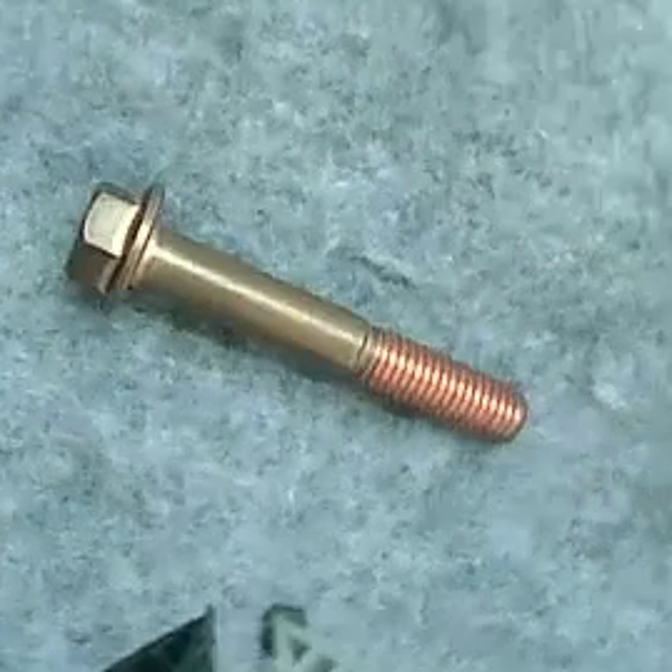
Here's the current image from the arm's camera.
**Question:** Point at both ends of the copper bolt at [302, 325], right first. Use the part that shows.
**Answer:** [523, 423] and [80, 226]

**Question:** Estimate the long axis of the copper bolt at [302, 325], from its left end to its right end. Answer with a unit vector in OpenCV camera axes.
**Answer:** [0.88, 0.39, 0.26]

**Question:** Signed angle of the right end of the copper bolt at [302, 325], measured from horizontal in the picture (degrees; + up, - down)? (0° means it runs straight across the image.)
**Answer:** -24

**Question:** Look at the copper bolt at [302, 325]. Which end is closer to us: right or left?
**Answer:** left

